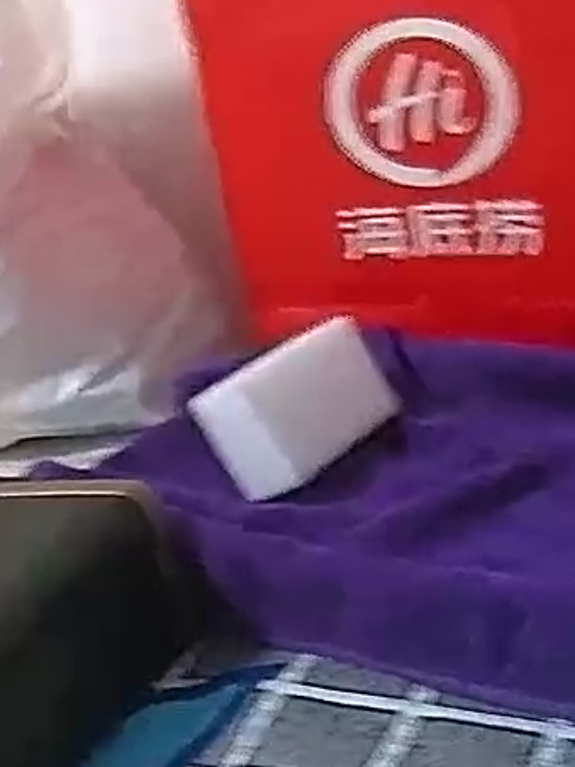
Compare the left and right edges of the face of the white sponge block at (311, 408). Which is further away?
the right edge

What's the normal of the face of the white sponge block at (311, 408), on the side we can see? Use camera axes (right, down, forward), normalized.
x=0.60, y=-0.35, z=-0.72

